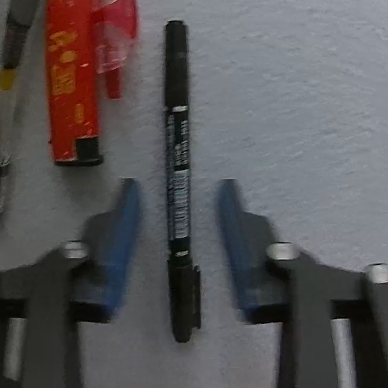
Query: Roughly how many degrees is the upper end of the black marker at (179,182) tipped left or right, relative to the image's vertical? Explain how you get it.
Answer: Ends: upper (174,20); lower (184,343)
Result: Left by 2°.
